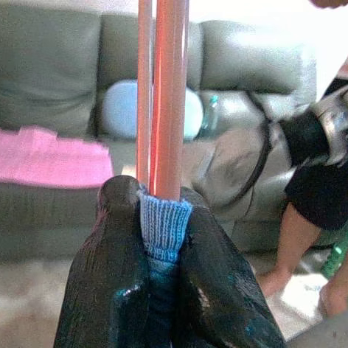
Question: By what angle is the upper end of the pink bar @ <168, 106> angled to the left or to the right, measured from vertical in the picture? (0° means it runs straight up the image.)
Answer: Right by 4°

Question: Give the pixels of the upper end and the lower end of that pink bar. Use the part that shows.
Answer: <175, 0> and <162, 199>

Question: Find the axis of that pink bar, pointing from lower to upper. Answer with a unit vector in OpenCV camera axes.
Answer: (0.07, -0.99, -0.11)

